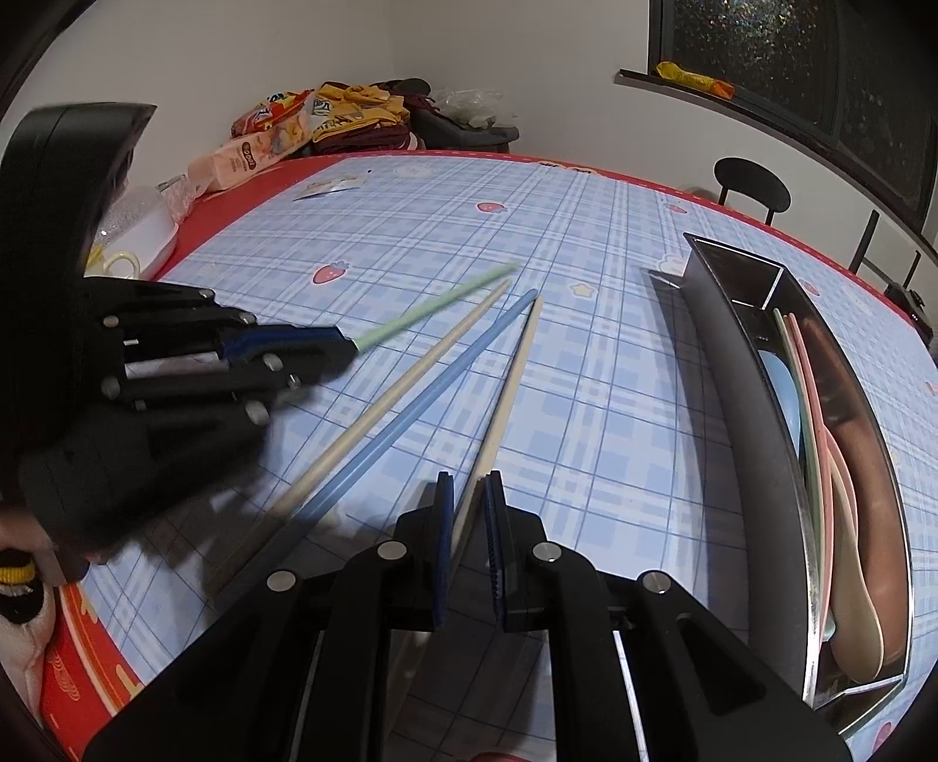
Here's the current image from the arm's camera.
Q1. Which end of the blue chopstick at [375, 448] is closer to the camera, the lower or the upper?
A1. lower

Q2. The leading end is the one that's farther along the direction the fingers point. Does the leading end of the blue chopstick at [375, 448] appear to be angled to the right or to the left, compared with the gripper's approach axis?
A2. right

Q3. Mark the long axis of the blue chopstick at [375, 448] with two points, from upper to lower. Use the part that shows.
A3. [536, 290] and [223, 607]

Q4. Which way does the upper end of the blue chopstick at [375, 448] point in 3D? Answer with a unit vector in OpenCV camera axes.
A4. x=0.59, y=-0.61, z=0.53

